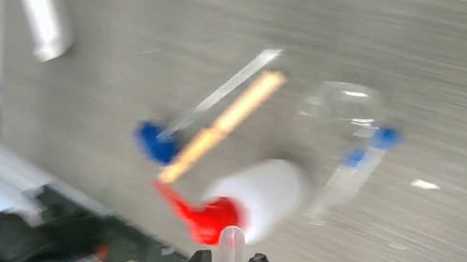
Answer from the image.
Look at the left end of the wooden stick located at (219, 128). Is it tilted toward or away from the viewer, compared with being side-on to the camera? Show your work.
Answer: Ends: left (161, 182); right (280, 72)
Axis, right to left (right, down, forward): (-0.70, 0.62, 0.35)
Result: Away.
